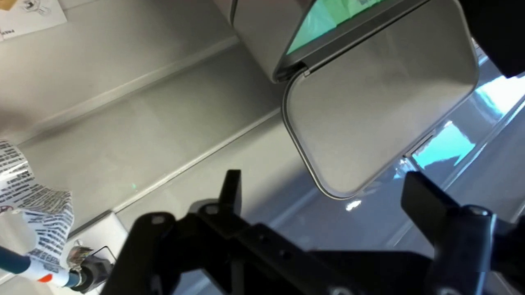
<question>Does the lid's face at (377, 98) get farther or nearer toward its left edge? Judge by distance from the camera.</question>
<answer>nearer</answer>
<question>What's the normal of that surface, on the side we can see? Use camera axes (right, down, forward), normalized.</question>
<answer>(0.39, 0.01, -0.92)</answer>
